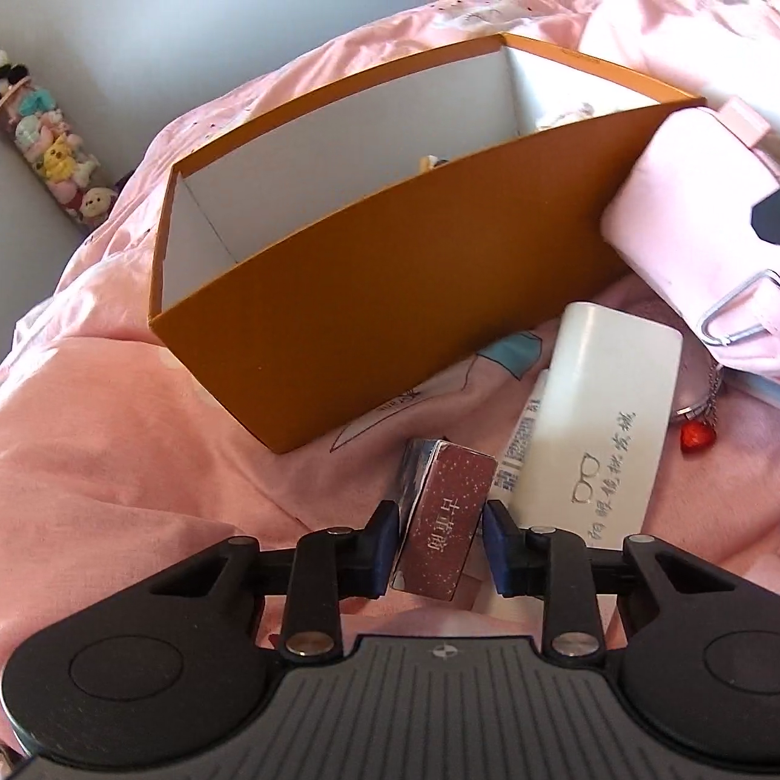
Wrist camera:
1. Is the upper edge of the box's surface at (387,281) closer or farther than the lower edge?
Closer
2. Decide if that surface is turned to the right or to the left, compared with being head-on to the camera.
Right
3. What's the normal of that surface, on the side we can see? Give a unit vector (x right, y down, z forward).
[0.34, 0.68, -0.65]
